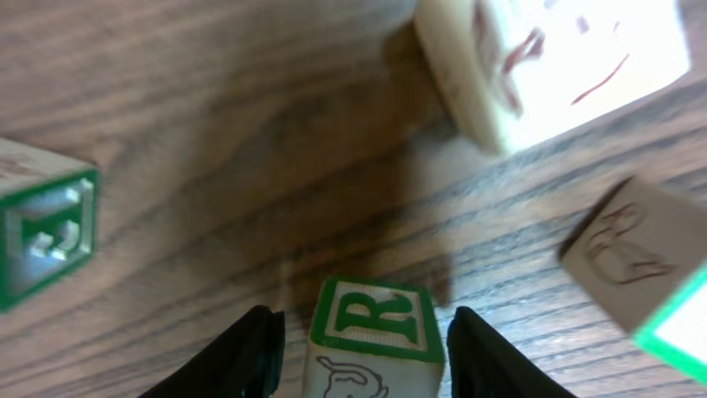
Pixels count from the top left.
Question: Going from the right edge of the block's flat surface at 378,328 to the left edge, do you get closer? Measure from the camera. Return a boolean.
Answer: True

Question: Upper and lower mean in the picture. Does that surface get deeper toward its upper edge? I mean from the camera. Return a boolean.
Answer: True

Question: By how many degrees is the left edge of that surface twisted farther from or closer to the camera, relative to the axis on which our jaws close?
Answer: 7° closer.

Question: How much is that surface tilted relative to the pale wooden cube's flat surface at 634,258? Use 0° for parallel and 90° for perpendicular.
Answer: 68°.

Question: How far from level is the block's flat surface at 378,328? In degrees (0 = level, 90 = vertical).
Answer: 86°.

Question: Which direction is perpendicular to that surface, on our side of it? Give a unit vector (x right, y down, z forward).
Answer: [0.13, -0.92, -0.38]

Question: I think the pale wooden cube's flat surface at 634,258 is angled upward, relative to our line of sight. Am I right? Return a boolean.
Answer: True

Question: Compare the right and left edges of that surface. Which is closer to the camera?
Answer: Right.

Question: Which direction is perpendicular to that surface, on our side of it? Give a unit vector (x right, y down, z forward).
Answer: [-0.87, -0.48, -0.12]

